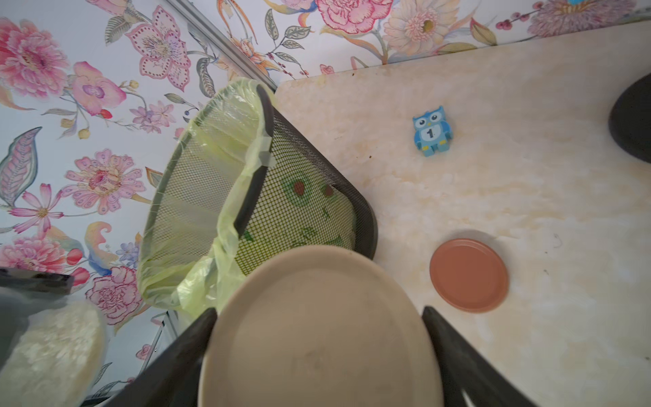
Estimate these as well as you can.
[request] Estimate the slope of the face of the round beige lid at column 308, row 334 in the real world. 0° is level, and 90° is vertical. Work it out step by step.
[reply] Normal (right, down, forward): [0.02, -0.32, -0.95]
Up: [-0.58, -0.32, -0.75]
Result: 37 degrees
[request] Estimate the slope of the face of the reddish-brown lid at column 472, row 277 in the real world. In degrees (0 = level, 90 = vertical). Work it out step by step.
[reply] Normal (right, down, forward): [-0.59, -0.27, -0.76]
Up: [-0.58, -0.32, -0.75]
Result: 3 degrees
